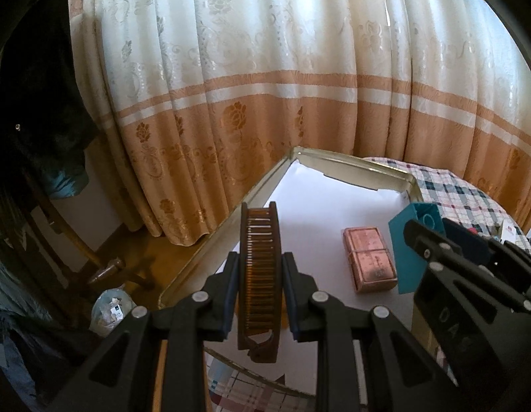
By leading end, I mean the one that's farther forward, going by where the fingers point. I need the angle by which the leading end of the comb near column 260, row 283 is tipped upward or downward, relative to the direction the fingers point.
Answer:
up by 40°
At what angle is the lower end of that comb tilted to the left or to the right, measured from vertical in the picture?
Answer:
left by 1°
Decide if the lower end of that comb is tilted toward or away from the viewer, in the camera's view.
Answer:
toward
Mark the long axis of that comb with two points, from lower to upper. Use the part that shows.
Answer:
column 259, row 363 and column 261, row 202
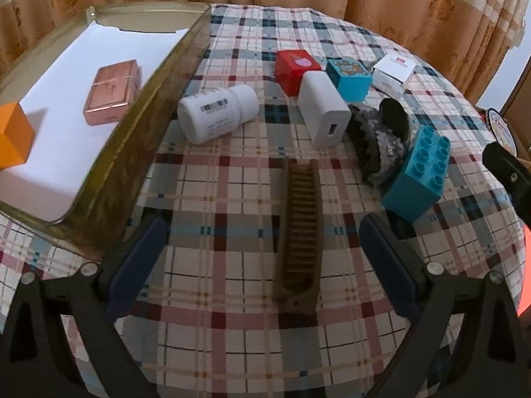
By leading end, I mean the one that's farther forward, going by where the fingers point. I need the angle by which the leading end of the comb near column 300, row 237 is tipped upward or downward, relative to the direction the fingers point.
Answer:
up by 33°
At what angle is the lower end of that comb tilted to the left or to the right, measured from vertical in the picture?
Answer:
left by 2°
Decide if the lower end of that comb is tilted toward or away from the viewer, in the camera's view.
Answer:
toward
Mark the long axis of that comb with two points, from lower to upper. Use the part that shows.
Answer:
column 296, row 314 and column 301, row 159
